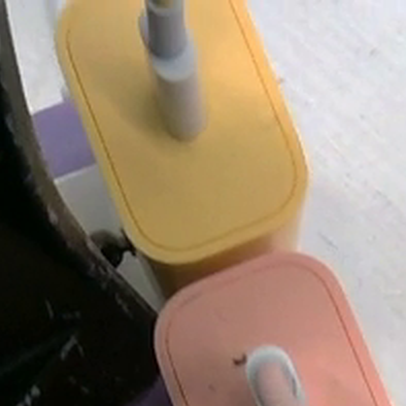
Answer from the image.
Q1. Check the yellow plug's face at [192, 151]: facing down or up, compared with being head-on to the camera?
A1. Up

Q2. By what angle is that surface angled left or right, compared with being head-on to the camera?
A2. Left by 5 deg

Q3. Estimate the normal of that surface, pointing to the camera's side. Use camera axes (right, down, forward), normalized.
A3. [-0.07, -0.36, -0.93]

